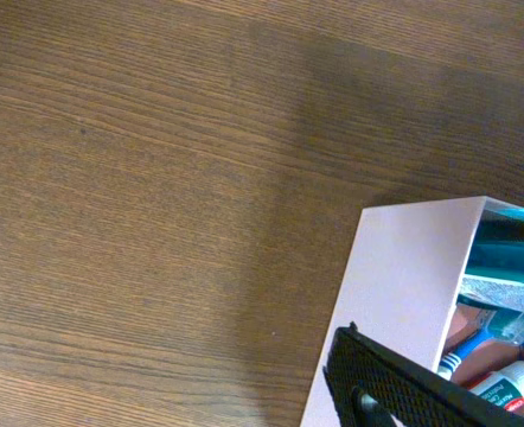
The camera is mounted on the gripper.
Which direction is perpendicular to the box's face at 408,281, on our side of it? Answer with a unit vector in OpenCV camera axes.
x=-0.91, y=-0.30, z=-0.27
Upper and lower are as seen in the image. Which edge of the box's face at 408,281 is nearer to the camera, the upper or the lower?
lower
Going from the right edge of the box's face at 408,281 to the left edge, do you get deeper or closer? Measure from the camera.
deeper
